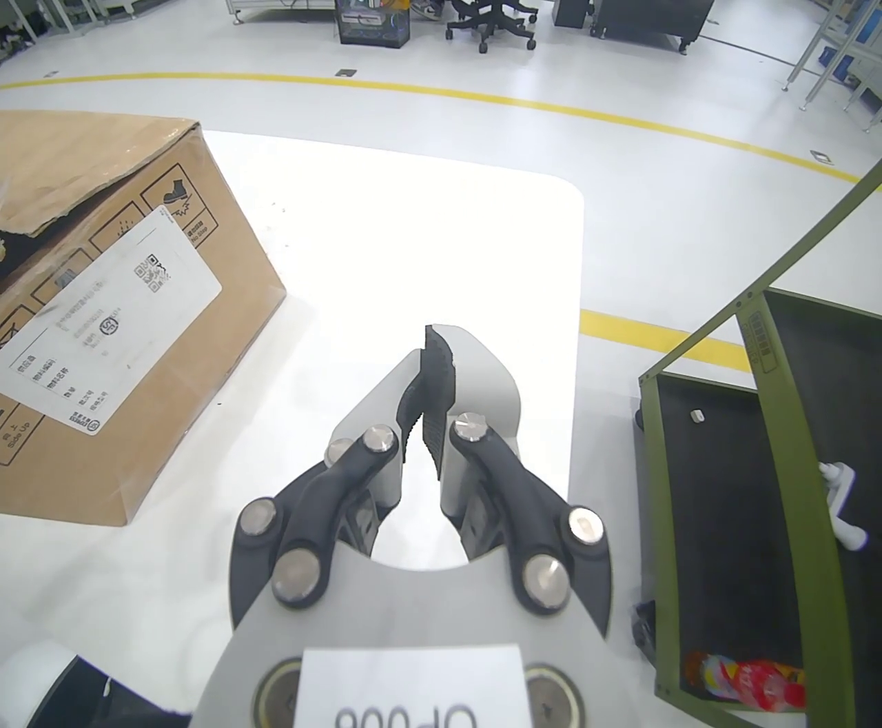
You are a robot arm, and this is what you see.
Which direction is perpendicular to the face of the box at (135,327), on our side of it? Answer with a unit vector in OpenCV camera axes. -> x=0.95, y=0.30, z=-0.12
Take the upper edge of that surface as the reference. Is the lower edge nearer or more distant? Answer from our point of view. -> more distant
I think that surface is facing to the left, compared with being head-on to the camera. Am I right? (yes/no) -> no
